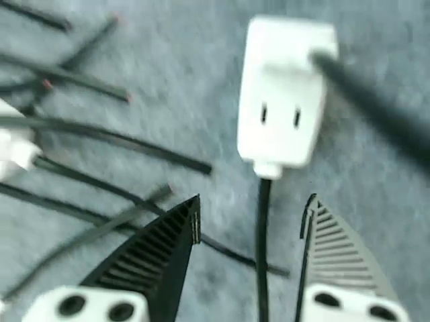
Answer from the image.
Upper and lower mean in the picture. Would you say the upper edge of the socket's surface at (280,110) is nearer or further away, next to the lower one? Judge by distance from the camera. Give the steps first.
Normal (right, down, forward): [-0.16, 0.37, -0.92]
Result: Nearer.

